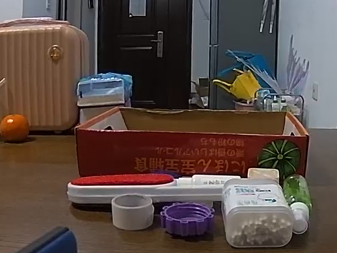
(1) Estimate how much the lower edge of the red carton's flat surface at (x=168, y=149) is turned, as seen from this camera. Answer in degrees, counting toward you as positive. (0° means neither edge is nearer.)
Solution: -16
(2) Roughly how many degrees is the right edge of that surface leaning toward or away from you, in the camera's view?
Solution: toward by 8 degrees
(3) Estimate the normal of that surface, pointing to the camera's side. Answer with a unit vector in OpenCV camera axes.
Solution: (-0.13, 0.22, -0.97)
